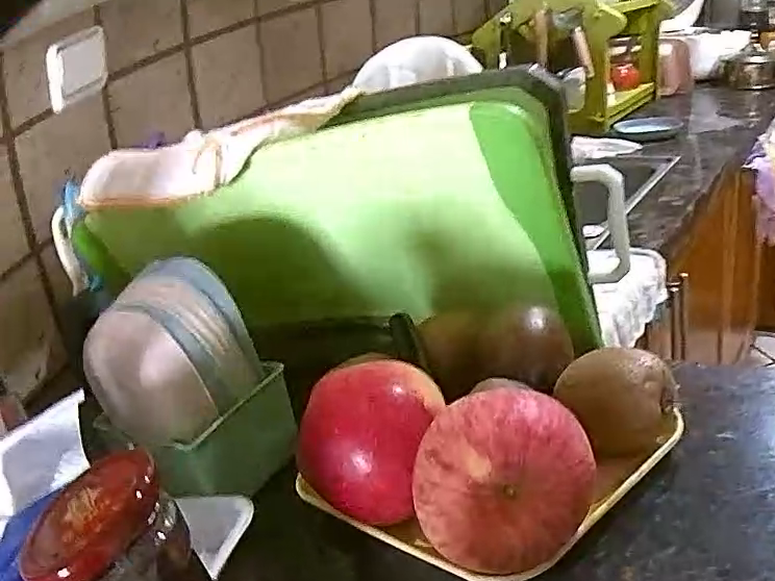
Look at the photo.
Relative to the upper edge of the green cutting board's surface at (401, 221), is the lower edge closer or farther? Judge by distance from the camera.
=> farther
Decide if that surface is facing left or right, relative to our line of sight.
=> left
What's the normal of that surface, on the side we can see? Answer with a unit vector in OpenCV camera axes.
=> x=-0.34, y=0.73, z=-0.59
